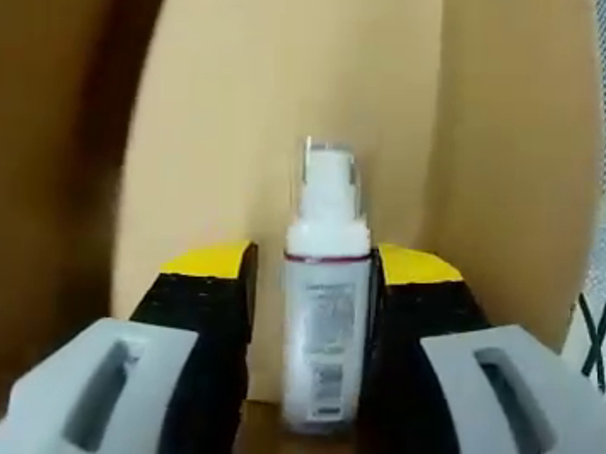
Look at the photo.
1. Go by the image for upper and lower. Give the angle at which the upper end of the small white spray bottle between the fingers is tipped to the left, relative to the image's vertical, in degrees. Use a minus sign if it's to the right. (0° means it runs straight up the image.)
-4
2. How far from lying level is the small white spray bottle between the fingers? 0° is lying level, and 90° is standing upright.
15 degrees
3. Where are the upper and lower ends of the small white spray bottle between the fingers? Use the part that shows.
<335, 139> and <314, 433>
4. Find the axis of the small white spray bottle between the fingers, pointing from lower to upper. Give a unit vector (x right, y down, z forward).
x=0.08, y=-0.99, z=0.07
